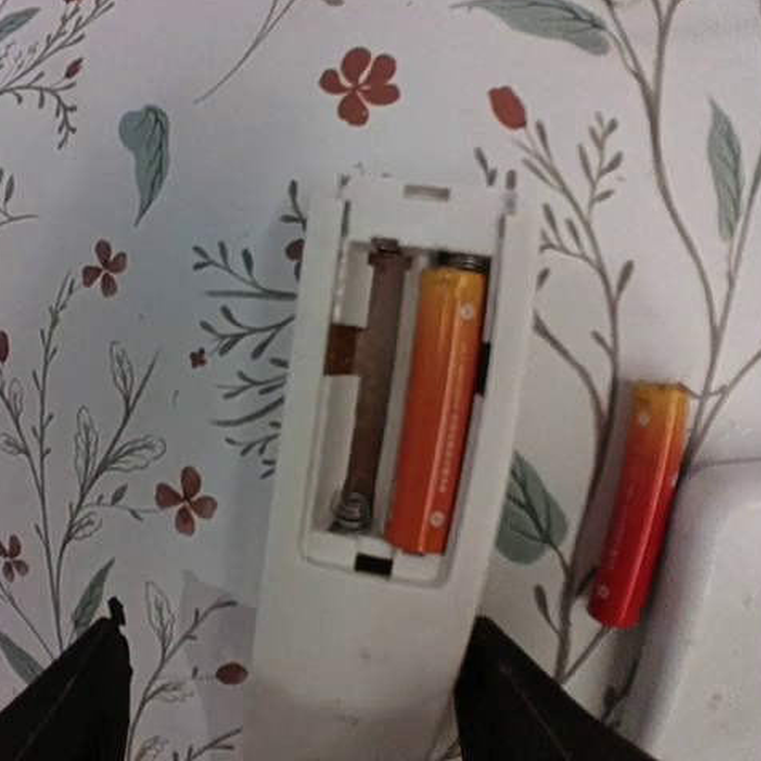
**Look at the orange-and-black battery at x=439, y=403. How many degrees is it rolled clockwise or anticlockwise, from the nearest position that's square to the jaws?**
9° clockwise.

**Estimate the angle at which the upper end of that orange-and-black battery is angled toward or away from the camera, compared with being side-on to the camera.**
3° toward the camera.

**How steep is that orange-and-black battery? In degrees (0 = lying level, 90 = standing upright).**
2°.

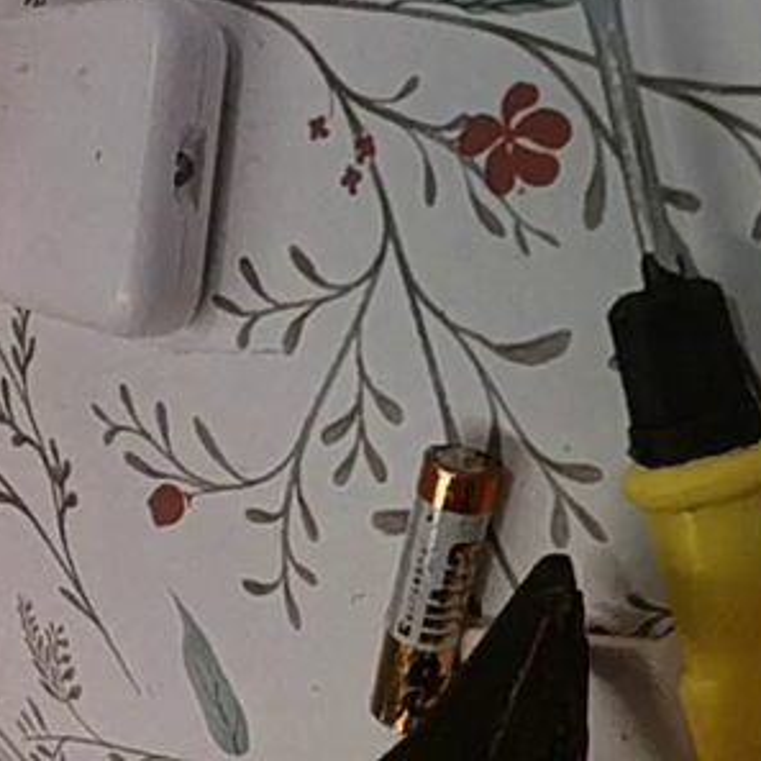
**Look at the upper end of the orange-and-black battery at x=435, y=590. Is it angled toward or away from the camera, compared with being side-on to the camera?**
Toward the camera.

